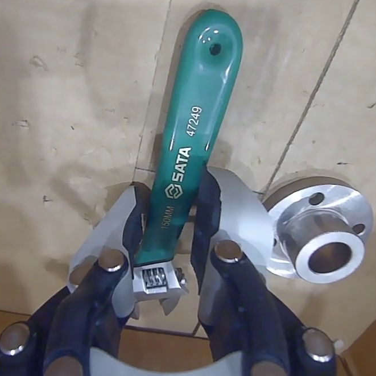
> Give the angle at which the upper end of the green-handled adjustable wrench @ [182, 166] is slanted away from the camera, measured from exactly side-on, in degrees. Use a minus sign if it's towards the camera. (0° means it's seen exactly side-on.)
-31
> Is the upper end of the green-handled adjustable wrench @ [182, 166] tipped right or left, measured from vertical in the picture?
Right.
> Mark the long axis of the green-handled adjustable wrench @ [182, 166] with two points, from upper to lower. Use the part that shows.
[225, 12] and [143, 307]
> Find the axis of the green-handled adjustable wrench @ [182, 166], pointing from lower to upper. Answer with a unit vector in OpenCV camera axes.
x=0.26, y=-0.85, z=-0.45
